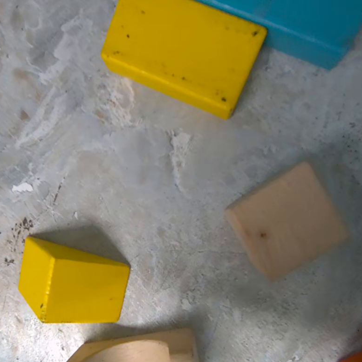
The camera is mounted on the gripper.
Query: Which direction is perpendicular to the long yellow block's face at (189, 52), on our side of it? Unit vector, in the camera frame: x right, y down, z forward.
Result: [0.00, -0.13, -0.99]
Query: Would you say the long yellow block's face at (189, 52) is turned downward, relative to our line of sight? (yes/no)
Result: No
